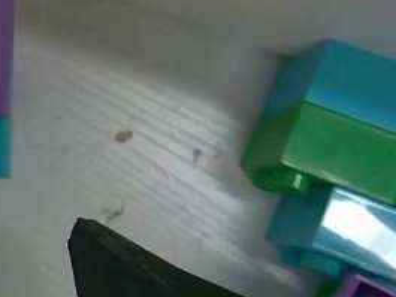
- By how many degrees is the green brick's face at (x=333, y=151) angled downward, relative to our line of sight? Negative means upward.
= -5
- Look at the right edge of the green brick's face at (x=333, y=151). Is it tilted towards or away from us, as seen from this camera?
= Away from us
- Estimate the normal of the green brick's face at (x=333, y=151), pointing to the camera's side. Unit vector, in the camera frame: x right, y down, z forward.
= [0.23, -0.09, -0.97]
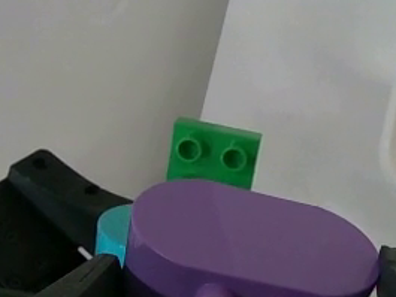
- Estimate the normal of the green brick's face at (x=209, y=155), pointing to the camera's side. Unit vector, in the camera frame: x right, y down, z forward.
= [-0.06, 0.07, -1.00]
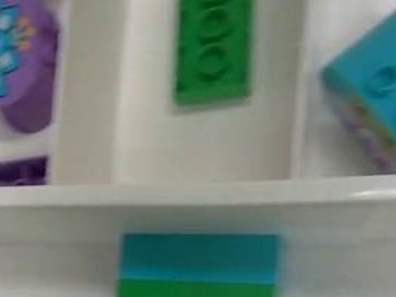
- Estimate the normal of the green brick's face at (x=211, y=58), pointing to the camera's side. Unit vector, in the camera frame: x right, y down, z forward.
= [-0.28, -0.33, -0.90]
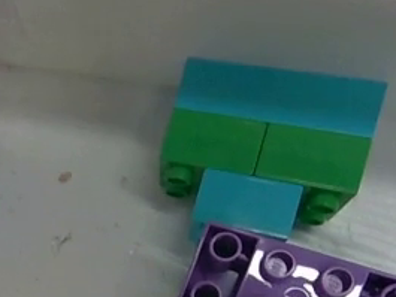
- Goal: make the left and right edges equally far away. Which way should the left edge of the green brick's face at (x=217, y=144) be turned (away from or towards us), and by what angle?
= Turn it 2° away from us
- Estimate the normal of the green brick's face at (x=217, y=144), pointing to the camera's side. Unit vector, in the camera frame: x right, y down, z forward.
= [0.01, -0.37, -0.93]
